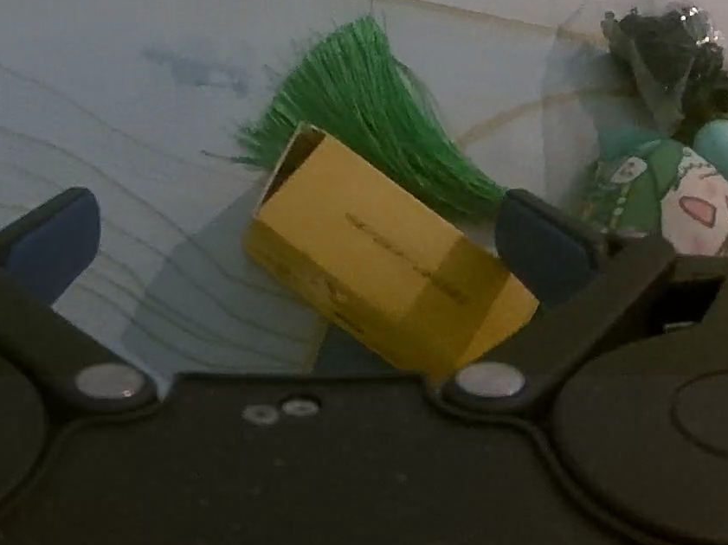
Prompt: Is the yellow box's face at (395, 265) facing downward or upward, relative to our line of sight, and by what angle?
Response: Upward by 12 deg.

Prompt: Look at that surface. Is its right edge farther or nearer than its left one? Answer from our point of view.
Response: Farther.

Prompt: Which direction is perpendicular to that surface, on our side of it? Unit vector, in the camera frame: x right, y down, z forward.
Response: (0.22, -0.19, -0.96)

